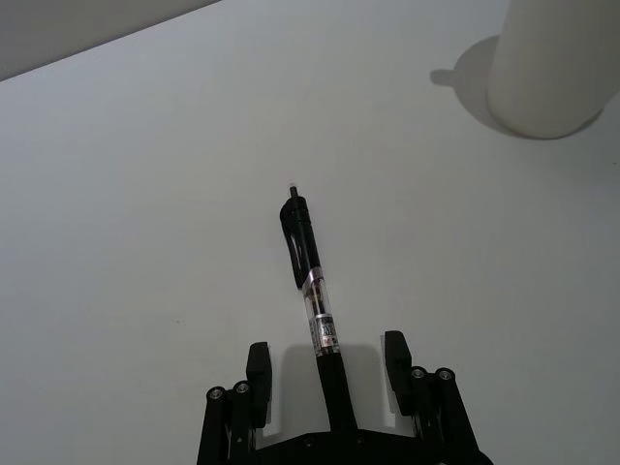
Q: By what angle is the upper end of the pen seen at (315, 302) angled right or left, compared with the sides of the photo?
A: left by 13 deg
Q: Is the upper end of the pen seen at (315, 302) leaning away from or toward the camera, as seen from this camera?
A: away
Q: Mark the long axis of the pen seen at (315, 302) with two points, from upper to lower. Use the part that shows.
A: (288, 186) and (346, 431)
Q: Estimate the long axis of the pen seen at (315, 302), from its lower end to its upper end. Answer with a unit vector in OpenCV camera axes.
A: [-0.22, -0.88, 0.41]
